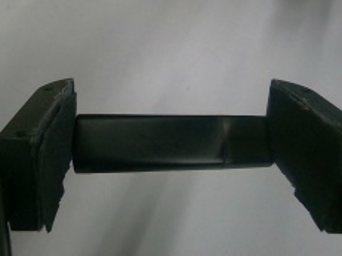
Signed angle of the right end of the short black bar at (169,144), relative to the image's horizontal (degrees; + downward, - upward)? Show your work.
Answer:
Ends: right (270,142); left (73,144)
Result: -1
